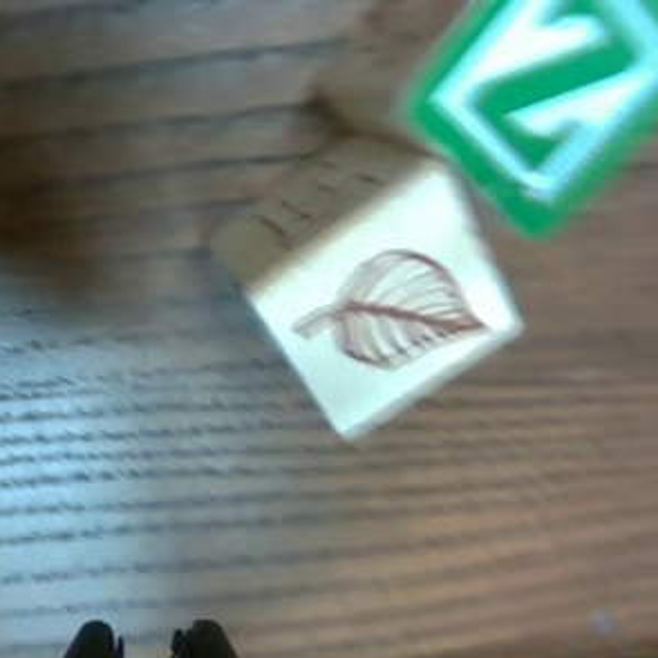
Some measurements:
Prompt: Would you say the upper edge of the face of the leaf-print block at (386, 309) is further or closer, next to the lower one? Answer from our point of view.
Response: Closer

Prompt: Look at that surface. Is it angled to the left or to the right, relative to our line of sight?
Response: Right

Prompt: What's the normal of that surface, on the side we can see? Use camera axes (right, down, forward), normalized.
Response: [0.34, 0.31, -0.89]

